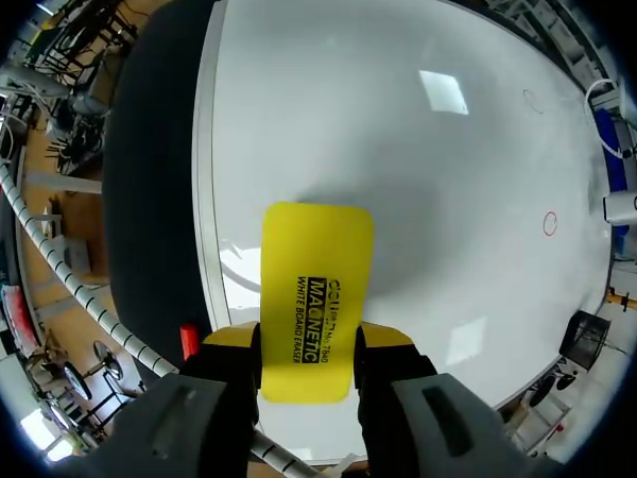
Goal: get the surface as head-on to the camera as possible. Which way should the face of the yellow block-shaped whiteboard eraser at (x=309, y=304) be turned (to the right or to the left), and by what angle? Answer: turn it 4° left
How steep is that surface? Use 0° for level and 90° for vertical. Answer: 6°
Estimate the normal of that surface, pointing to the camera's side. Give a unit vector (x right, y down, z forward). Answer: (0.10, 0.05, -0.99)
